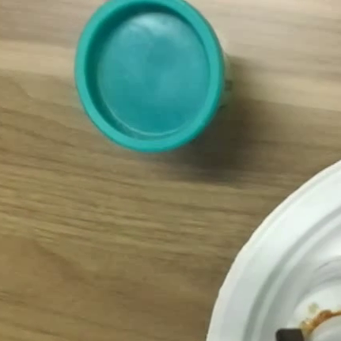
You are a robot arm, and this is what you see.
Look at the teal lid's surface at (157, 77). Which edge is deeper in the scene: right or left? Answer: The left edge.
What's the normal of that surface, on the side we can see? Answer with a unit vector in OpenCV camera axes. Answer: x=-0.31, y=0.09, z=-0.95
